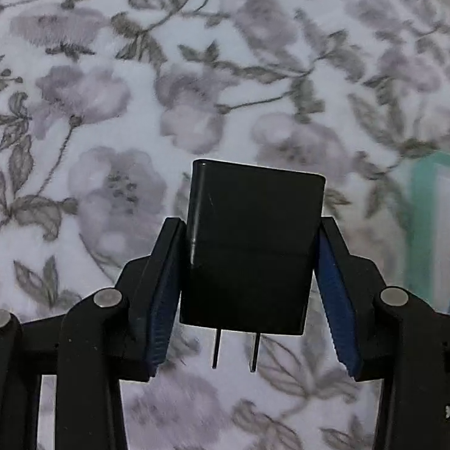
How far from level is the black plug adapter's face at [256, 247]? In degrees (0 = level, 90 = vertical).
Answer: 13°
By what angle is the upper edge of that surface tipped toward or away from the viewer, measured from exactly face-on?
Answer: 0°
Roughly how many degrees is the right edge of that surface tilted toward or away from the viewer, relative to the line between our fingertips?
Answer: away from the viewer by 5°
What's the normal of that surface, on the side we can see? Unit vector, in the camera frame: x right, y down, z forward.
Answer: x=0.05, y=-0.06, z=-1.00
